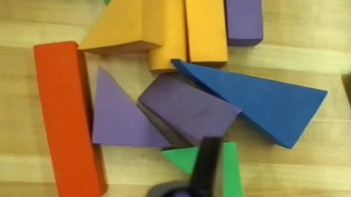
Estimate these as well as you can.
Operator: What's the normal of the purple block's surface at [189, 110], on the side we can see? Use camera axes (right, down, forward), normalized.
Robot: (-0.65, -0.64, -0.41)
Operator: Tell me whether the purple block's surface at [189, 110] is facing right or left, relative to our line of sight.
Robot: left
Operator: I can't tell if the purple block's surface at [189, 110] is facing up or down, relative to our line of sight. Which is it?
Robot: up
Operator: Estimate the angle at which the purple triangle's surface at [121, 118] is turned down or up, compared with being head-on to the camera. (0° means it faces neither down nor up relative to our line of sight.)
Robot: up by 5 degrees
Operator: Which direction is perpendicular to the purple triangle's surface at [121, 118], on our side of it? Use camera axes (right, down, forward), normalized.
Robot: (0.01, -0.12, -0.99)
